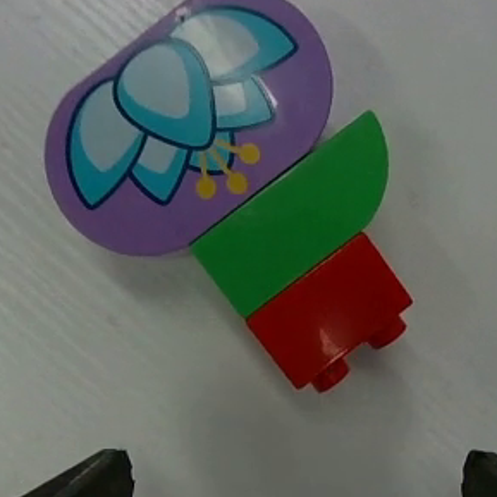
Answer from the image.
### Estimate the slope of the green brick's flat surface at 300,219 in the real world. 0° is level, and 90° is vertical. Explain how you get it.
Normal (right, down, forward): x=0.01, y=-0.04, z=-1.00
Up: x=0.02, y=-0.04, z=-1.00
Result: 1 degree

